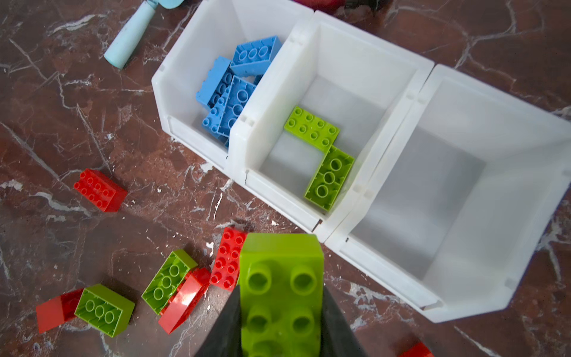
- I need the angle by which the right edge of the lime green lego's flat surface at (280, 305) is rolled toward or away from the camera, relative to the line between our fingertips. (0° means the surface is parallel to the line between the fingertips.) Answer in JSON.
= {"direction": "toward", "degrees": 1}
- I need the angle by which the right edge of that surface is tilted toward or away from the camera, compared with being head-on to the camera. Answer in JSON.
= {"direction": "away", "degrees": 1}
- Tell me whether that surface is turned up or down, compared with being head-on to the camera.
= Down.
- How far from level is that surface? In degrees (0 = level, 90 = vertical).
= 17°.
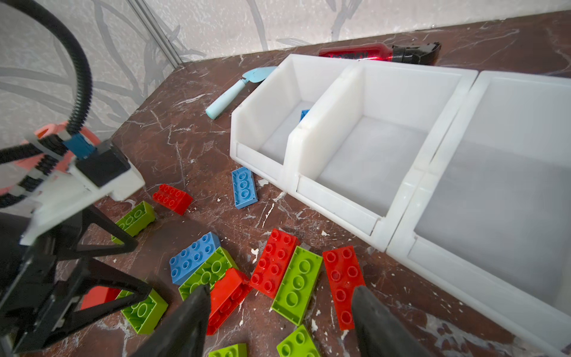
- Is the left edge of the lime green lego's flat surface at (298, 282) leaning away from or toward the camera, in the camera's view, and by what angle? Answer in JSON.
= {"direction": "away", "degrees": 15}
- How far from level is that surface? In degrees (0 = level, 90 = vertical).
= 1°.
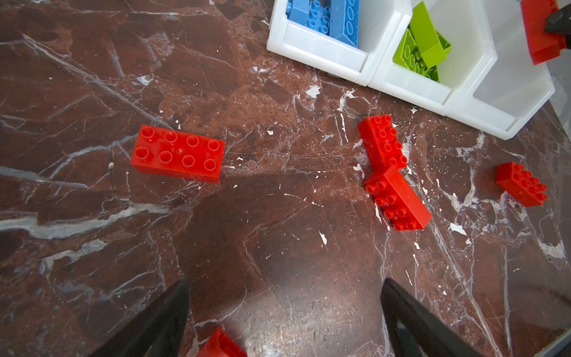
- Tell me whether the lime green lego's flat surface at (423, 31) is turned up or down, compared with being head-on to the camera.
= Up.
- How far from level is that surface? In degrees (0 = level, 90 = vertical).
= 65°.
